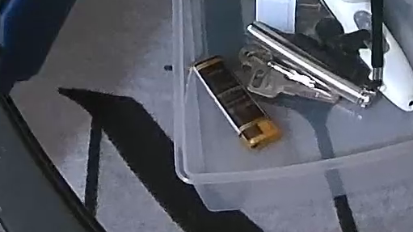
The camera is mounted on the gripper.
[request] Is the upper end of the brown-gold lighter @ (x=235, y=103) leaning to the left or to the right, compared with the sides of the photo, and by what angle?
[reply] 37 degrees to the left.
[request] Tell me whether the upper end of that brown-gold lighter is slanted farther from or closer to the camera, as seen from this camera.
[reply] Farther from the camera.
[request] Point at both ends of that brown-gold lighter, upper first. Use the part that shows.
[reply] (x=203, y=60) and (x=268, y=145)
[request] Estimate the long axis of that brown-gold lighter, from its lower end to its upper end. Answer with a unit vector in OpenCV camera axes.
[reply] x=-0.44, y=-0.74, z=0.50
